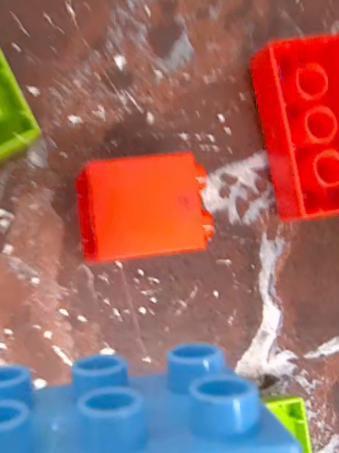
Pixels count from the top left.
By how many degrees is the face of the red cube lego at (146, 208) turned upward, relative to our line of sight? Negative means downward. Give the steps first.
Normal (right, down, forward): [0.29, -0.07, -0.95]
Result: 6

